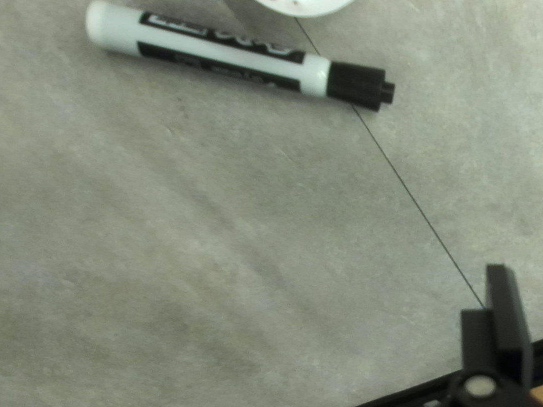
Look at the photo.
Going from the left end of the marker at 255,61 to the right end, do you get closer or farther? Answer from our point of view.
Closer

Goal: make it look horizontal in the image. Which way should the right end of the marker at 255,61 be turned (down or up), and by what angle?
Turn it up by 14°

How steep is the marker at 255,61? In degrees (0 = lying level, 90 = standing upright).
0°

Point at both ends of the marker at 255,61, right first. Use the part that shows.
393,95 and 86,19

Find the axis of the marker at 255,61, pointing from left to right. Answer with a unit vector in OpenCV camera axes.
(0.97, 0.18, -0.16)

